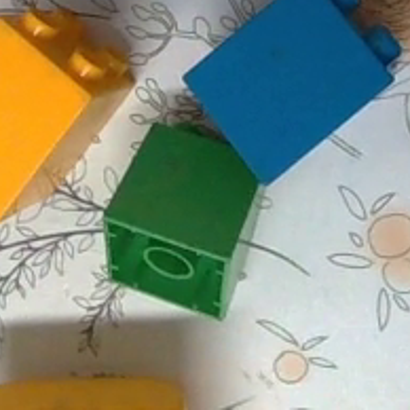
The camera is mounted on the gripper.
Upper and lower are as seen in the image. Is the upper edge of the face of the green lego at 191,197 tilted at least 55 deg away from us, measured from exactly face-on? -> No.
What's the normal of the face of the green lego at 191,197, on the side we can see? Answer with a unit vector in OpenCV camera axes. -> x=0.05, y=-0.51, z=-0.86
